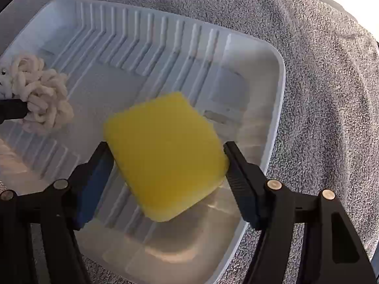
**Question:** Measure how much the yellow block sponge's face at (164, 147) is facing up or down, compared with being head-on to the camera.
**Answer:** 29 degrees up

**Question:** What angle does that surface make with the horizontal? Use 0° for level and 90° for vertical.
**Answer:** 17 degrees

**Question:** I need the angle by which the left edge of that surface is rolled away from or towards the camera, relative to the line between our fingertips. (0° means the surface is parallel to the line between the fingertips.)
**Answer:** 1 degree away

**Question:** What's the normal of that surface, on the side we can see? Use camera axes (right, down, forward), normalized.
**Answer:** (0.08, -0.51, -0.86)

